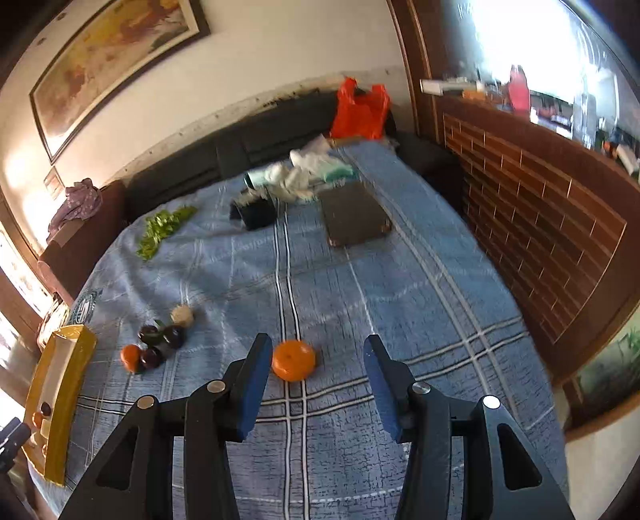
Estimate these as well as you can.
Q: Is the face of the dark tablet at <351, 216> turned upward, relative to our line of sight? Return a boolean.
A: True
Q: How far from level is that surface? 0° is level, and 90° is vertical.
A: 2°.
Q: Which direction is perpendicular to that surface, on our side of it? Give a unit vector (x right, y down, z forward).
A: [-0.29, -0.72, -0.63]
